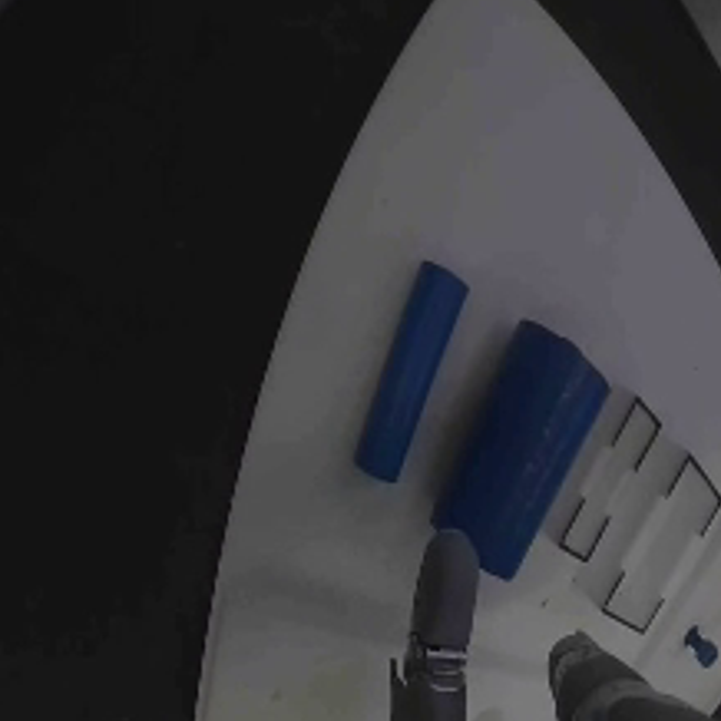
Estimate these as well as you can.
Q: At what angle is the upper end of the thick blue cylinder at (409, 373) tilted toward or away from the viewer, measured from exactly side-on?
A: 1° toward
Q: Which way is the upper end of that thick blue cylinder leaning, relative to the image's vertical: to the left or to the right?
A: Right
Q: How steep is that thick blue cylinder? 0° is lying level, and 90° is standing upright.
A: 0°
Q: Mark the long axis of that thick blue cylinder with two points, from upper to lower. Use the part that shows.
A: (448, 270) and (374, 474)
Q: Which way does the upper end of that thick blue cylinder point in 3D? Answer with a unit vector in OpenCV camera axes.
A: (0.36, -0.93, -0.04)
